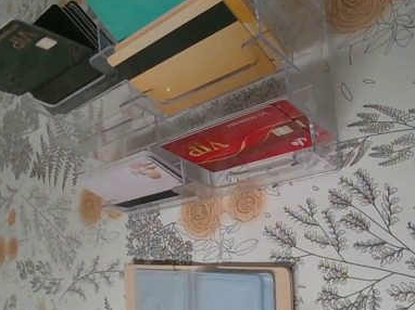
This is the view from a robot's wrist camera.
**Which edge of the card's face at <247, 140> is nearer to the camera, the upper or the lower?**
Upper

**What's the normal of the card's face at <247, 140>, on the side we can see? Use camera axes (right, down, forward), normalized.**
(-0.05, 0.90, -0.43)

